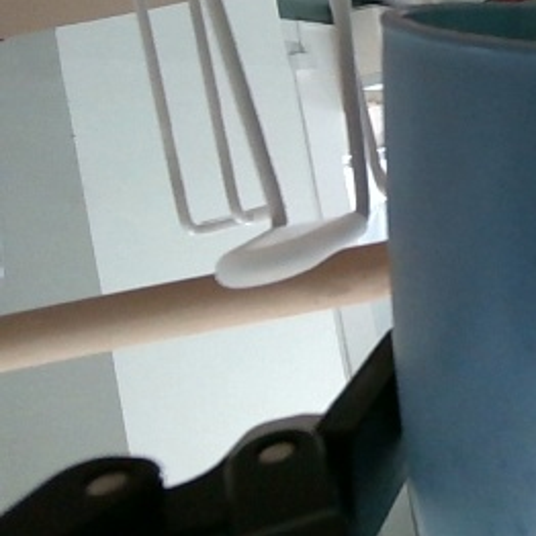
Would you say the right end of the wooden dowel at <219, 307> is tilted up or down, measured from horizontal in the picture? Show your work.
Ends: right <393, 279>; left <1, 344>
Result: Up.
